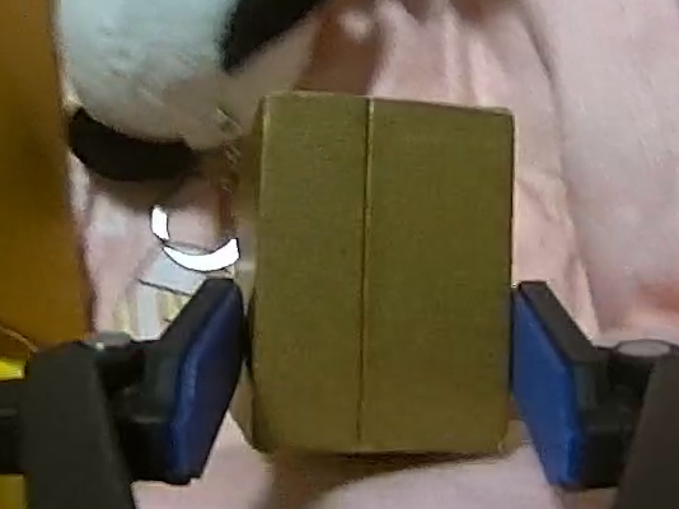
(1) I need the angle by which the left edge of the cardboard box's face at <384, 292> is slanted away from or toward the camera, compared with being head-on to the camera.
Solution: 7° toward
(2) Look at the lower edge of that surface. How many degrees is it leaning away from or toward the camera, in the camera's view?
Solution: 3° away
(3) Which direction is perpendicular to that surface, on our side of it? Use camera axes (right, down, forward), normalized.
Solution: [0.08, 0.02, -1.00]
